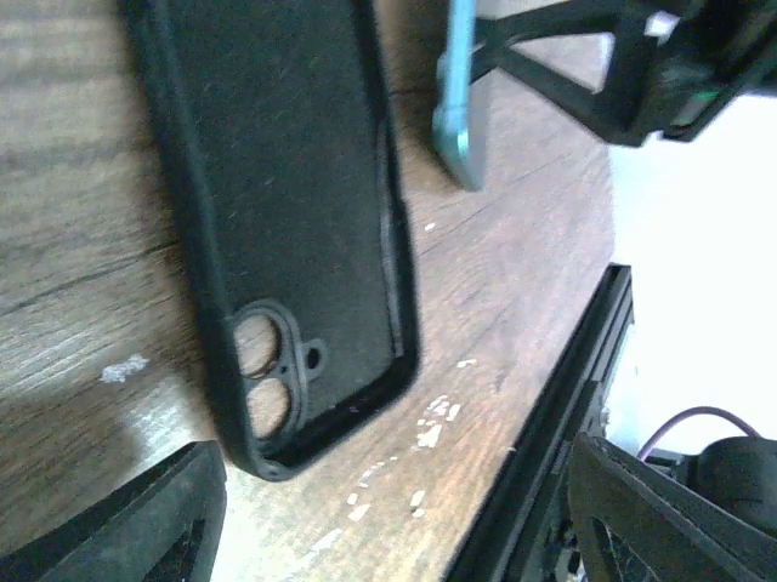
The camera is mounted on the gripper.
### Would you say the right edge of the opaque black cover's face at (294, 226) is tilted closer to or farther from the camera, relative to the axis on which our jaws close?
farther

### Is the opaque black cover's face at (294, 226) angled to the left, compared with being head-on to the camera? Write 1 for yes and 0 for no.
0

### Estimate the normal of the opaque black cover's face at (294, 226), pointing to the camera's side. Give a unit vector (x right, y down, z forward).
x=0.81, y=0.02, z=-0.58

